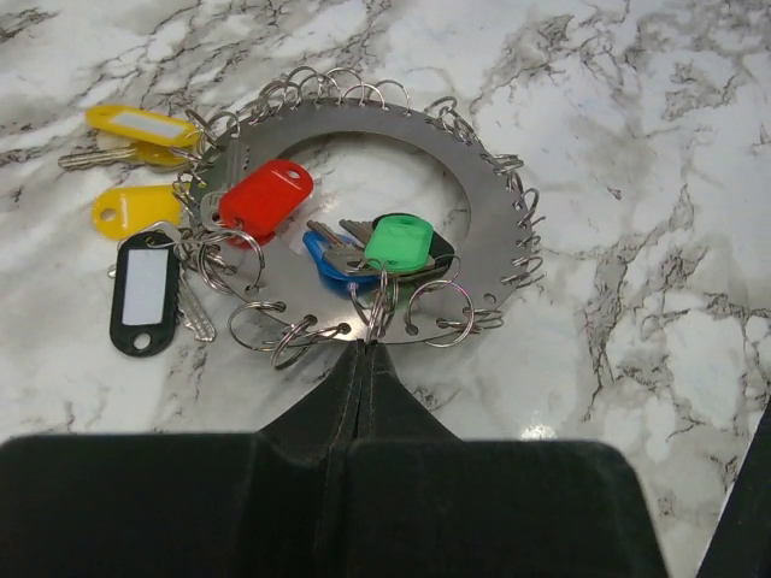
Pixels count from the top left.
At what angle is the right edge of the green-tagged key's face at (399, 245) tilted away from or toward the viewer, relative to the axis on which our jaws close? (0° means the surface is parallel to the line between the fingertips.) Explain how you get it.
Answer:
Normal (right, down, forward): (0.07, -0.67, -0.74)
Line between the fingertips: (1.00, 0.00, -0.01)
Result: 4 degrees away
